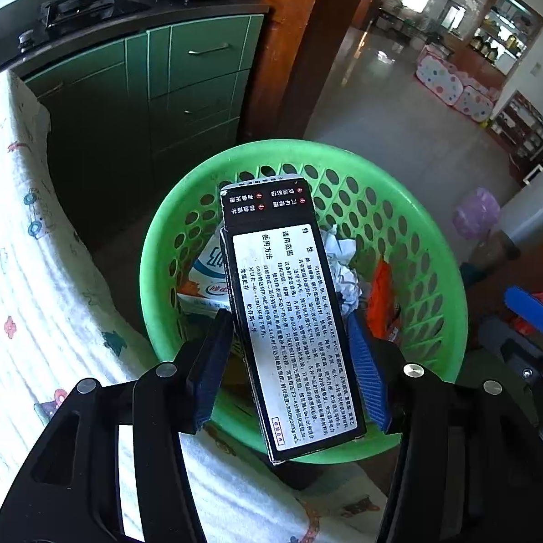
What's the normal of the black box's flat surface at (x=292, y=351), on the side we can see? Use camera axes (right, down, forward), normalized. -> (0.09, -0.28, -0.96)
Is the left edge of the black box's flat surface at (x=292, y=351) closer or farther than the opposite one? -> closer
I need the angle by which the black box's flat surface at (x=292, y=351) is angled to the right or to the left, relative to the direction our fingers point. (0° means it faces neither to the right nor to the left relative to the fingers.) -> right by 10°
